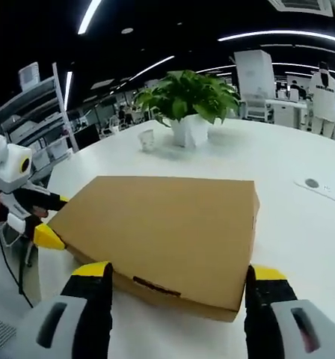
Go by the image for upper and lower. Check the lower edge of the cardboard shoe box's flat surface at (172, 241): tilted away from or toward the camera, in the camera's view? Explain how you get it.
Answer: Normal (right, down, forward): [-0.22, -0.86, -0.46]
Result: Toward the camera.
